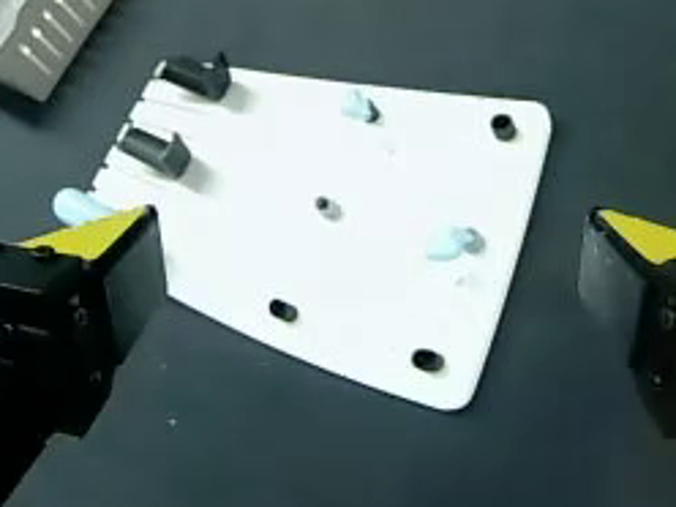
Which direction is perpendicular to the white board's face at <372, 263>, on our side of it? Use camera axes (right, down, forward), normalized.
[-0.43, -0.30, -0.85]

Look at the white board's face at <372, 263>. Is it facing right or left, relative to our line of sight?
left

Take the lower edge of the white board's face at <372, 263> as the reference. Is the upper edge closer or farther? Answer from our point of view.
farther

